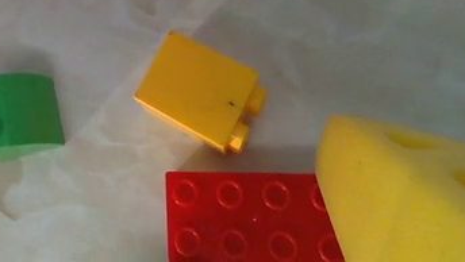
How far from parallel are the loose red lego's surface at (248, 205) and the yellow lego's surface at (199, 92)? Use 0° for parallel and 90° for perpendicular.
3 deg
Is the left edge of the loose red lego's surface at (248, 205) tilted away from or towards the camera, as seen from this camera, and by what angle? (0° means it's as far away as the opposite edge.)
1 deg away from the camera
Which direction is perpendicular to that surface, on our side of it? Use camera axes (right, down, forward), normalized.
(-0.04, -0.19, -0.98)
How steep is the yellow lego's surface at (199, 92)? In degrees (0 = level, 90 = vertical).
1 deg
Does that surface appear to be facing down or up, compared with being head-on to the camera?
Up
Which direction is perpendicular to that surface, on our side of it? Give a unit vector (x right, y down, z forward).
(-0.02, -0.14, -0.99)
